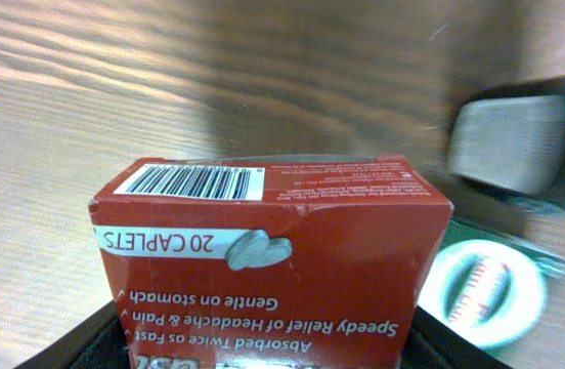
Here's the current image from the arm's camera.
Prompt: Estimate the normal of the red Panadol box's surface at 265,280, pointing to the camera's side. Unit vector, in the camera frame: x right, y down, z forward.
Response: x=0.07, y=0.36, z=-0.93

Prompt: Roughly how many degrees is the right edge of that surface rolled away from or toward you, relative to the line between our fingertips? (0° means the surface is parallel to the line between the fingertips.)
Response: 1 degree toward me

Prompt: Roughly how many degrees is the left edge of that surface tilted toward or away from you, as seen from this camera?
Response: 1 degree toward me

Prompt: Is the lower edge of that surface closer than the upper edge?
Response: No

